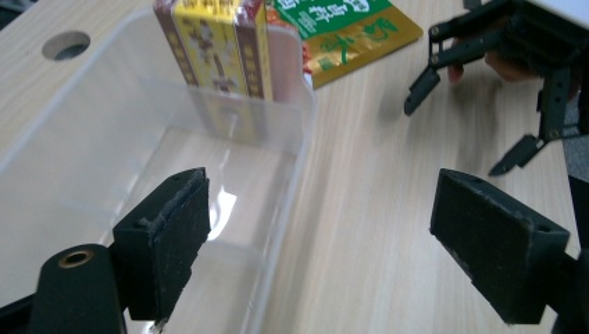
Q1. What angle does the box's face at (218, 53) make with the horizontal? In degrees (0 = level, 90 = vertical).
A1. 88 degrees

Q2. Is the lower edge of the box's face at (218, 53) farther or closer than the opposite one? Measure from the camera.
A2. farther

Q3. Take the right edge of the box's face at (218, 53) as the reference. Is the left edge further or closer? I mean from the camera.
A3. further

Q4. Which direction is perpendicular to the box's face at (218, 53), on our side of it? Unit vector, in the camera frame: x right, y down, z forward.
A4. x=-0.23, y=0.86, z=-0.45

